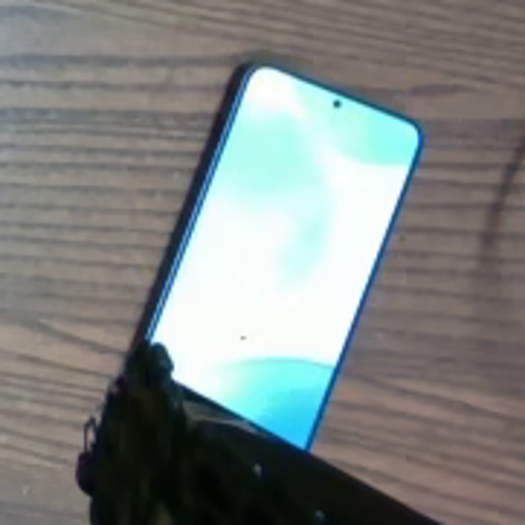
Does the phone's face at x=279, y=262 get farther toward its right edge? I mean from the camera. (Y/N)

Y

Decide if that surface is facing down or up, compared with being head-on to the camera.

down

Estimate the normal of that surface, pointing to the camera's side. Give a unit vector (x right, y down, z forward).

x=0.55, y=0.15, z=-0.82

